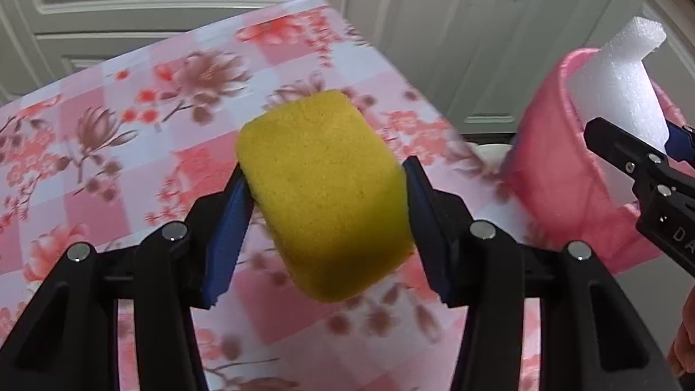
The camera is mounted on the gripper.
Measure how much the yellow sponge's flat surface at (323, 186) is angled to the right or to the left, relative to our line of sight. Right by 8 degrees.
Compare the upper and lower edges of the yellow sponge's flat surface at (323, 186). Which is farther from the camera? Upper.
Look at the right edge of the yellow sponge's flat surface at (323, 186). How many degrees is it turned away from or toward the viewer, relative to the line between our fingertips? Away by 7 degrees.
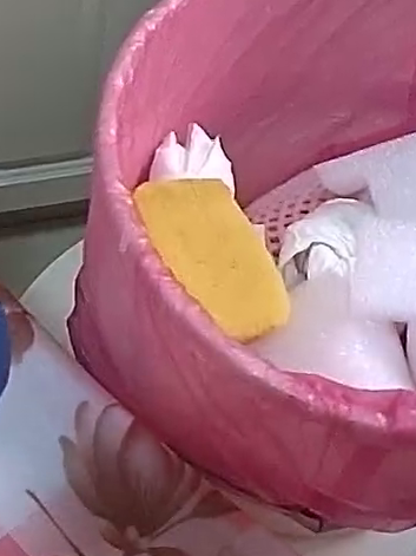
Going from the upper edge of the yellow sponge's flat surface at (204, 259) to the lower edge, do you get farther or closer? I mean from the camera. Closer.
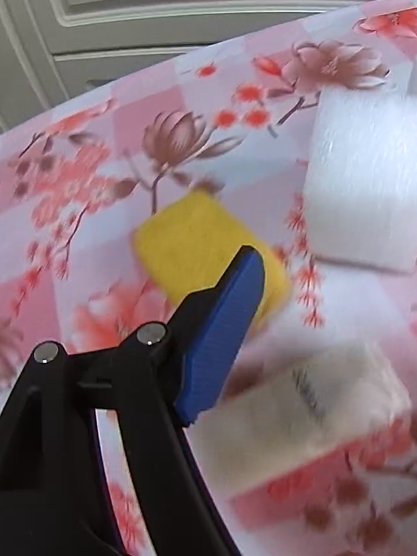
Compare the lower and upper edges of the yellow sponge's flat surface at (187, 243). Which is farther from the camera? Upper.
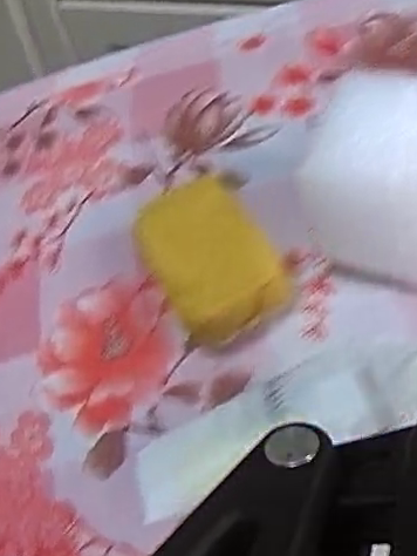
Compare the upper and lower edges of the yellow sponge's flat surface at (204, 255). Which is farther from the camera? Upper.
